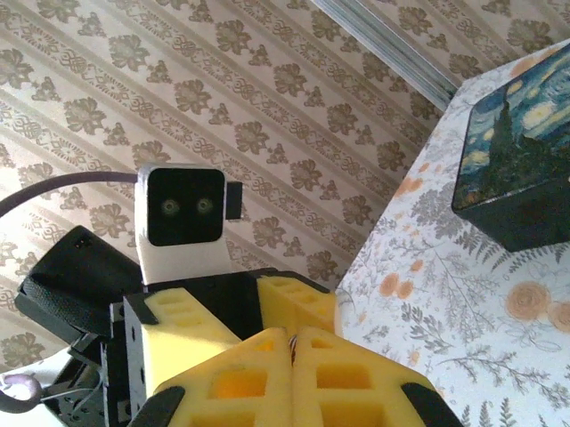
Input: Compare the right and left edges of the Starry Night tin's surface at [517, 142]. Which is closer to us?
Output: Right.
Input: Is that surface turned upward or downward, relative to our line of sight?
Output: Up.
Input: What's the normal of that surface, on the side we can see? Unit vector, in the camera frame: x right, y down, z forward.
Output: [-0.82, -0.52, -0.22]
